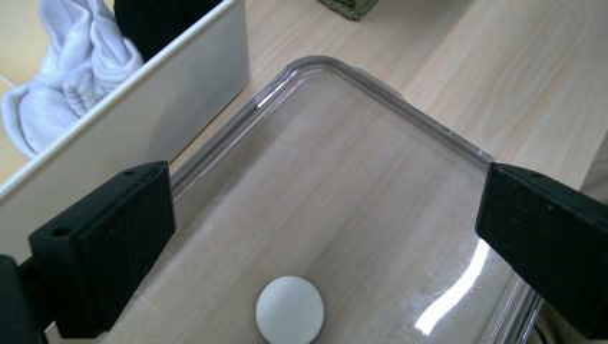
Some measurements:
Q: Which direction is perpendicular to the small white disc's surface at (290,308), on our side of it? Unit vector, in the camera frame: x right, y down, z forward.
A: (0.00, -0.35, -0.94)
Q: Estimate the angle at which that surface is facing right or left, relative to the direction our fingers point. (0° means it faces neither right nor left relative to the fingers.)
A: 0°
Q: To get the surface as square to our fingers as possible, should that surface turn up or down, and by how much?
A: Turn it down by 38°
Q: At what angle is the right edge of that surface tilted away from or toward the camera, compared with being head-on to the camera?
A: Toward the camera by 2°
